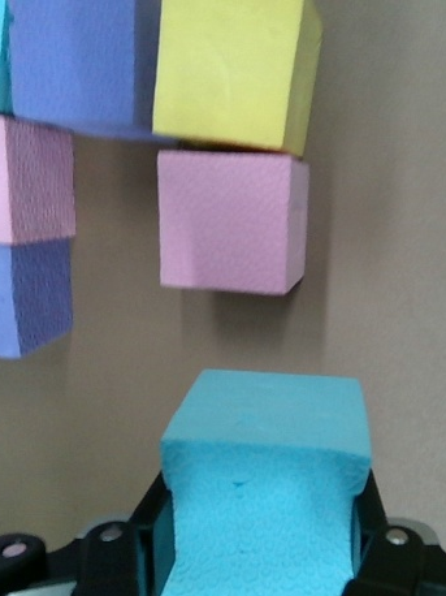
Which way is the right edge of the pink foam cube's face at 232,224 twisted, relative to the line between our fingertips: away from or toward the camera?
toward the camera

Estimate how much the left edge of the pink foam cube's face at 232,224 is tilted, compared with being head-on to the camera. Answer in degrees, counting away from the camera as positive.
16

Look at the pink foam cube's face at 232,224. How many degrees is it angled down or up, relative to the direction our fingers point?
8 deg down

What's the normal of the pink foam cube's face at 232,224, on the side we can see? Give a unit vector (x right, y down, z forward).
[-0.30, 0.19, -0.94]

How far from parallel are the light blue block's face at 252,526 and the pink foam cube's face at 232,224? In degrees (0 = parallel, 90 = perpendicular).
9 deg

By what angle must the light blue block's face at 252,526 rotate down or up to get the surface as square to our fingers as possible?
turn it 4 deg up

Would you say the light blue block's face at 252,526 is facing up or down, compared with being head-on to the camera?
down

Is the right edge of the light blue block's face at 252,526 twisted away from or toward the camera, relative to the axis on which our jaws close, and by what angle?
1 deg toward the camera

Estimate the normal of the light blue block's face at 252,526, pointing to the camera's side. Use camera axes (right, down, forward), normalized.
[-0.17, 0.12, -0.98]

